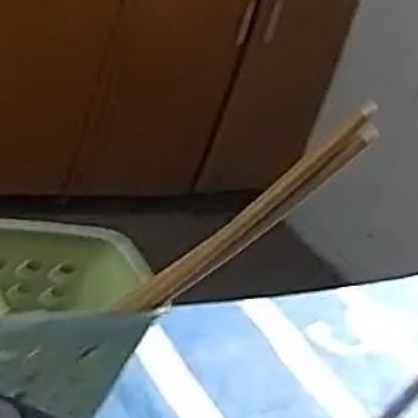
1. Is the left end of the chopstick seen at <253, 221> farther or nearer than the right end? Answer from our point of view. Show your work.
Ends: left <117, 322>; right <380, 112>
Axis, right to left (right, down, forward): (-0.77, 0.59, 0.24)
Result: Farther.
